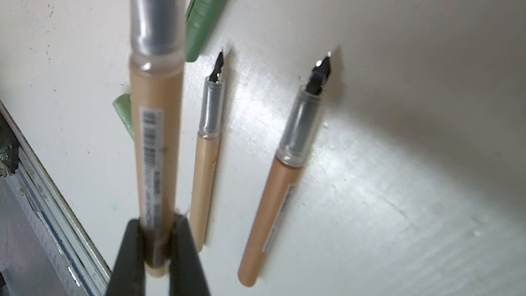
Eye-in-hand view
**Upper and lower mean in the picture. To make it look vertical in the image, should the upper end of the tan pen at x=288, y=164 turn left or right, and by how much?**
Turn it 20° left

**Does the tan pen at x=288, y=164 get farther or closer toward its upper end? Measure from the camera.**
Closer

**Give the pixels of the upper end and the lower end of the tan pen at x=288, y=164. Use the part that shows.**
x=328, y=51 and x=244, y=285

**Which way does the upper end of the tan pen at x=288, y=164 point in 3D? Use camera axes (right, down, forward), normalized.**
[0.29, -0.81, -0.51]

